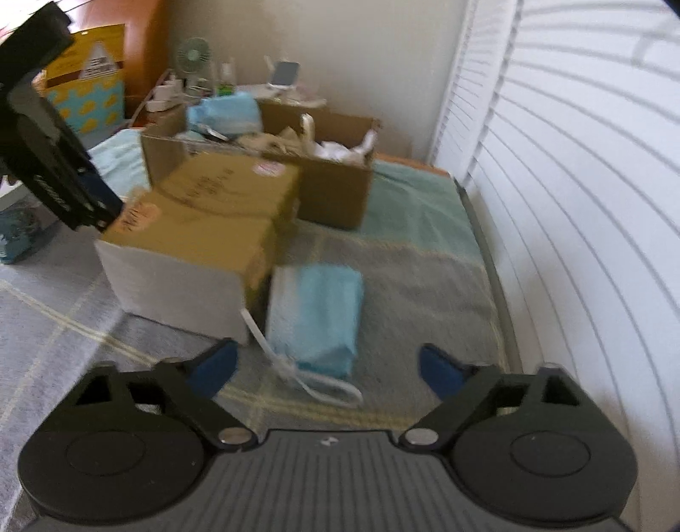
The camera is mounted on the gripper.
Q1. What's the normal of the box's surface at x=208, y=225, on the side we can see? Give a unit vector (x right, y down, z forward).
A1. x=0.18, y=-0.73, z=-0.66

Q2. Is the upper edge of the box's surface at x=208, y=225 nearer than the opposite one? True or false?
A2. False.

